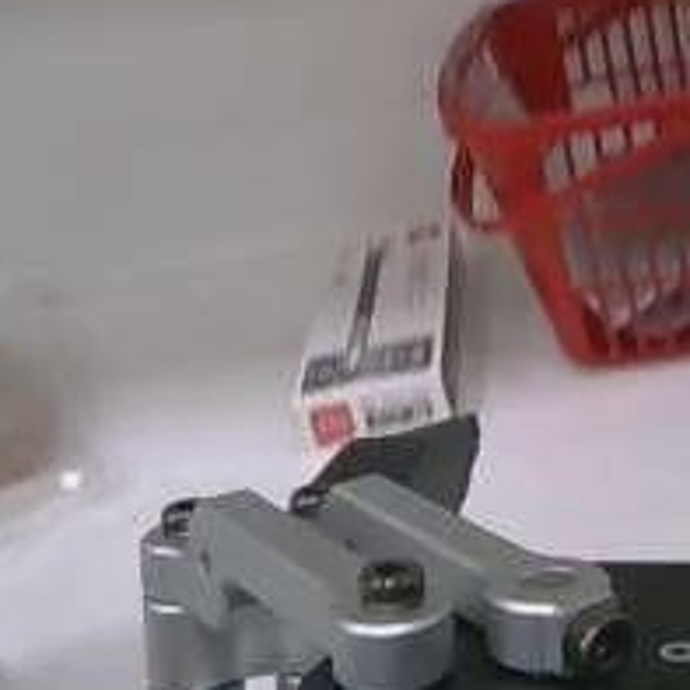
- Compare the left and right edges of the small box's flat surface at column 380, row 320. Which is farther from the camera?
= Left.
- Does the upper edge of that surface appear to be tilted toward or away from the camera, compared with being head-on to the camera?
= Away.
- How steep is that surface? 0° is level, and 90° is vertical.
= 0 deg.
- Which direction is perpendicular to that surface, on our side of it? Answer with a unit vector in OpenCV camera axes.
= x=-0.26, y=-0.85, z=-0.45
